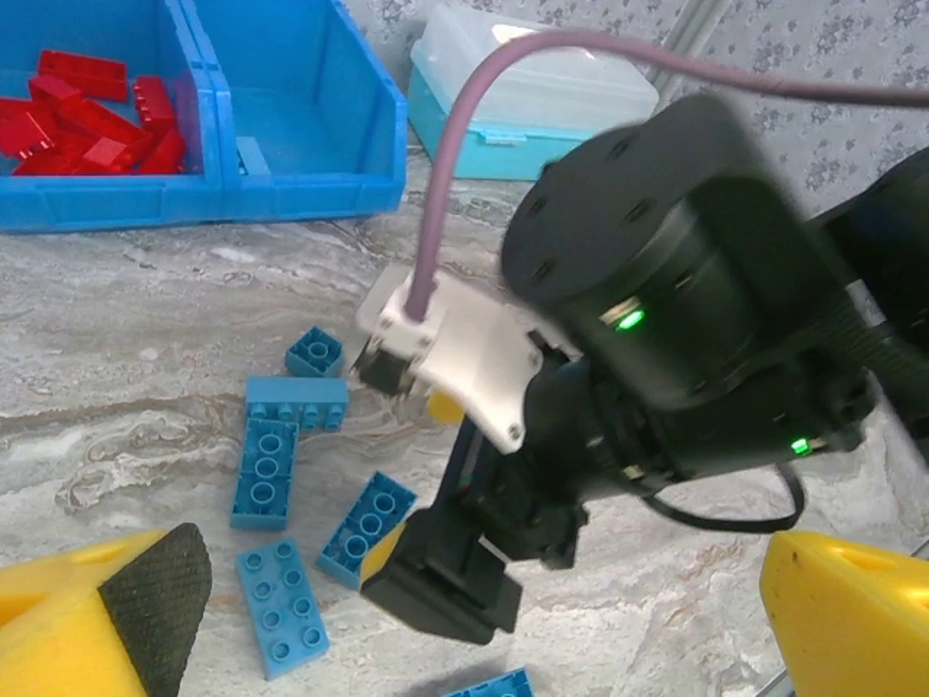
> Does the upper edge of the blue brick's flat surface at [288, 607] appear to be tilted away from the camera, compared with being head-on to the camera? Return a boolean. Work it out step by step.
Normal (right, down, forward): (0.30, -0.62, -0.73)
Result: true
